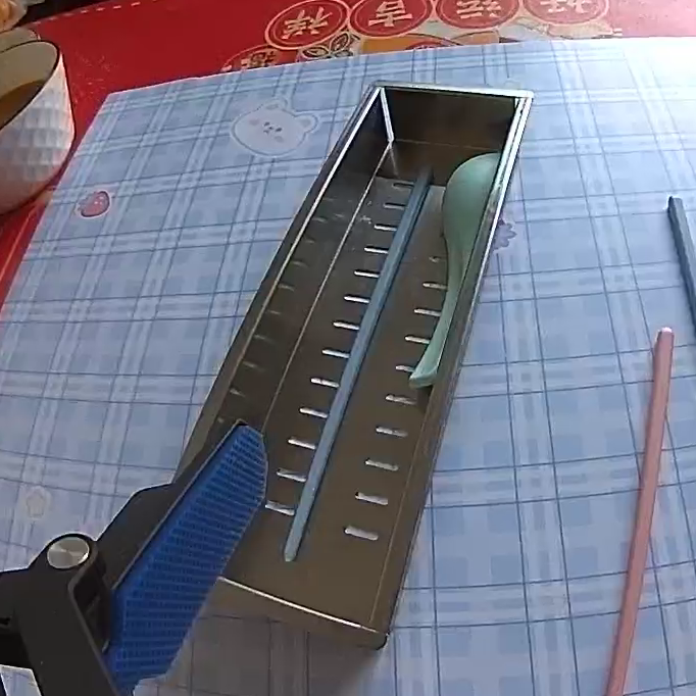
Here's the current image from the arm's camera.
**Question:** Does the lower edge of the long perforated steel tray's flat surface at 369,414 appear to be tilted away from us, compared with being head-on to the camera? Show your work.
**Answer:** Normal (right, down, forward): [-0.23, -0.51, -0.83]
Result: No

